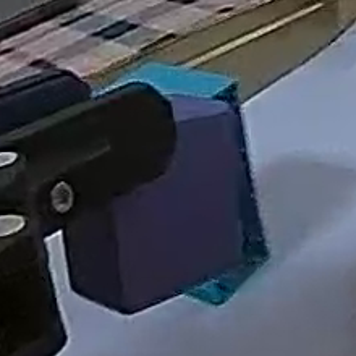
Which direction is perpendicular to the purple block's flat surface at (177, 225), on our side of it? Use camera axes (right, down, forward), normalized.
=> x=0.62, y=0.25, z=-0.74
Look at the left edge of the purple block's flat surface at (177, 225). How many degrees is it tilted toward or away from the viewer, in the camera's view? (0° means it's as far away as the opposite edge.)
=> toward the viewer by 40 degrees
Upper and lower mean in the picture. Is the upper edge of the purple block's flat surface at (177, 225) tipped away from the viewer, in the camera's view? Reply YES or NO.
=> NO
